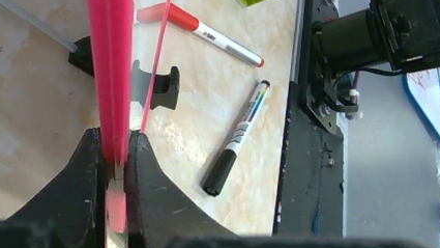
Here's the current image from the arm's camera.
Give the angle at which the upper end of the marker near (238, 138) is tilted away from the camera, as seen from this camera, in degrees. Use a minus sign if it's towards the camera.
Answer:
47
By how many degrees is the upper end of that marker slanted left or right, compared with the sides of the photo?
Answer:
Right by 28 degrees.
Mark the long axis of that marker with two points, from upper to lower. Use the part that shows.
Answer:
(267, 81) and (208, 194)
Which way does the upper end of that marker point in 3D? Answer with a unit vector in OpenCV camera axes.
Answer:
[0.35, -0.59, 0.73]
